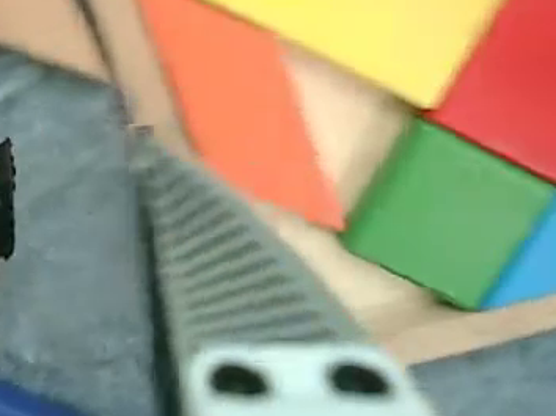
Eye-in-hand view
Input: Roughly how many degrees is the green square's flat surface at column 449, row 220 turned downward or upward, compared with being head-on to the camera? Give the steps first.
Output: Normal (right, down, forward): (0.26, 0.40, -0.88)
Result: Down by 26 degrees.
